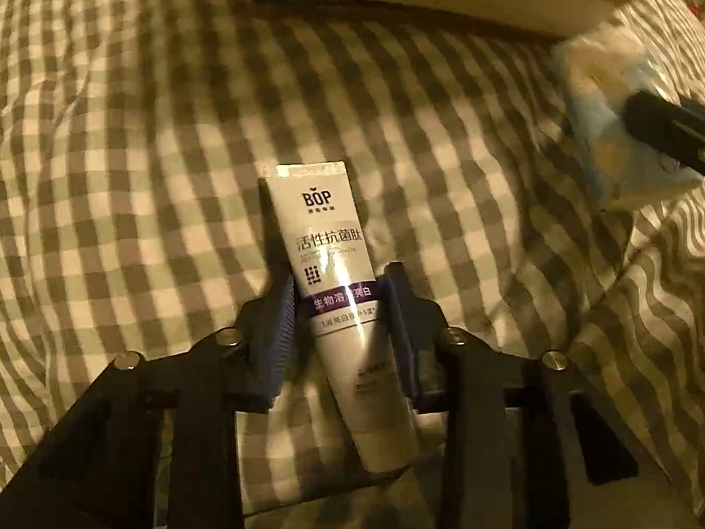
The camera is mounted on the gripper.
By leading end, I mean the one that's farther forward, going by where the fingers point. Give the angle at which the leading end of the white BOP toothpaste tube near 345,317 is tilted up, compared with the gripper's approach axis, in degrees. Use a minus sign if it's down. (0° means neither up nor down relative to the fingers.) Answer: 57
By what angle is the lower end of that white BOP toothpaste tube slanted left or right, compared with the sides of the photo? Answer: right by 16°
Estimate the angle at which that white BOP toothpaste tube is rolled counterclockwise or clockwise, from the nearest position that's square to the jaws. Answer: counterclockwise by 18°
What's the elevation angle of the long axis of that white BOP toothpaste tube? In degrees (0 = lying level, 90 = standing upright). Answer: 0°
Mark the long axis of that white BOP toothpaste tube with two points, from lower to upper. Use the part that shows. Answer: 392,470 and 302,159
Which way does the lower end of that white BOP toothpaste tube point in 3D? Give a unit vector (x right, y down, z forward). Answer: [0.27, 0.96, -0.06]
